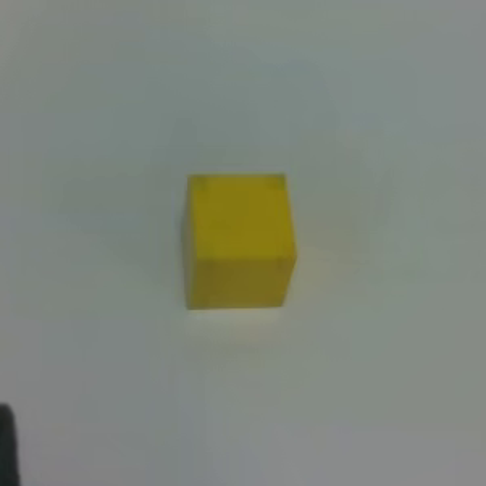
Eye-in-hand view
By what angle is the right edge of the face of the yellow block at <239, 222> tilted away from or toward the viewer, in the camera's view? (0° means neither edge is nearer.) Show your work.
Normal (right, down, forward): x=0.09, y=-0.47, z=-0.88
Result: 6° away
